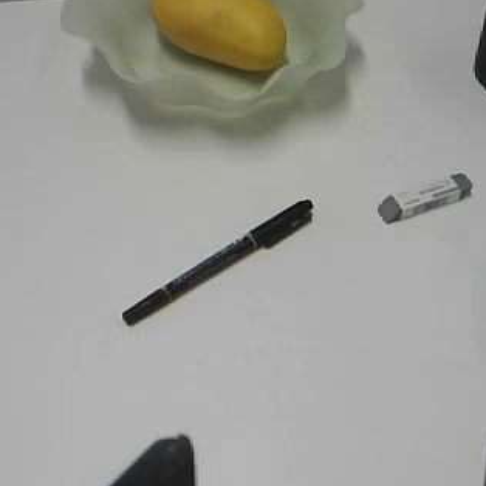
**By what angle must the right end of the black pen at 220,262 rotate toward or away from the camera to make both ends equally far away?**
Turn it toward the camera by 20°

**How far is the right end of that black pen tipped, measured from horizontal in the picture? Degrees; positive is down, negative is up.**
-31

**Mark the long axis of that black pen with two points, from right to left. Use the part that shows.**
313,206 and 123,319

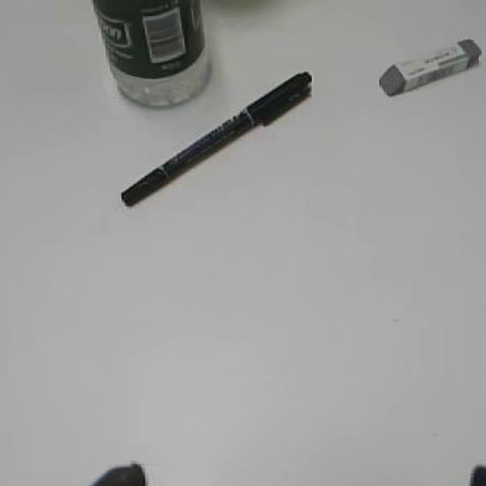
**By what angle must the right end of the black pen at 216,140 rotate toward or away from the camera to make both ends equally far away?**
Turn it toward the camera by 21°

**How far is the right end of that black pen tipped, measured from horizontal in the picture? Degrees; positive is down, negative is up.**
-32

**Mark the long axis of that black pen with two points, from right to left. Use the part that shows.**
312,79 and 122,199

